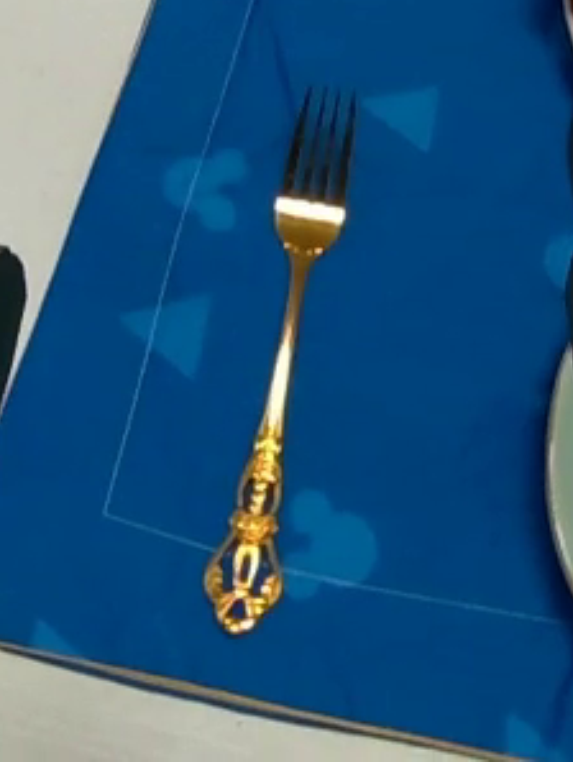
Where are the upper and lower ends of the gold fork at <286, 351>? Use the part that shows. <331, 91> and <235, 635>
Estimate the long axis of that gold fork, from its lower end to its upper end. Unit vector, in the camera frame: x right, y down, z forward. [0.17, -0.95, 0.26]
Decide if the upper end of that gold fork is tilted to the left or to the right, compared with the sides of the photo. right
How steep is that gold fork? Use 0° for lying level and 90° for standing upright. 1°
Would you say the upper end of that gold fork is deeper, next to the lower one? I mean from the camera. yes
